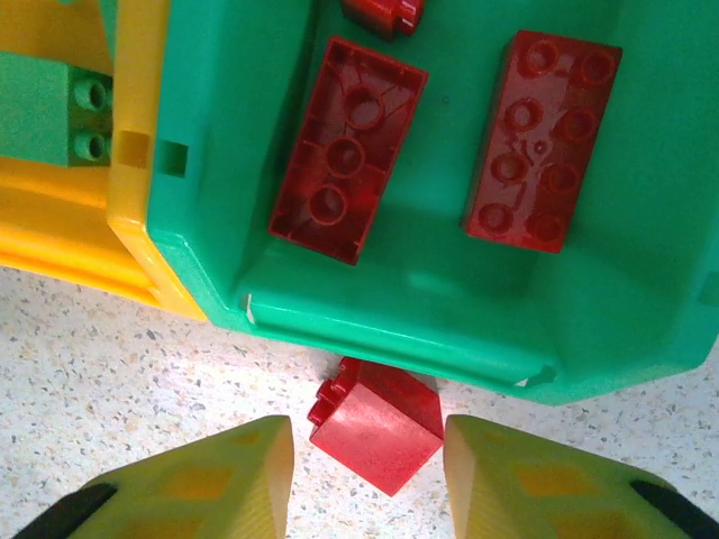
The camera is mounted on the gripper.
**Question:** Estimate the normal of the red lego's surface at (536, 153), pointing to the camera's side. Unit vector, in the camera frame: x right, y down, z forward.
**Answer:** x=-0.11, y=0.23, z=-0.97

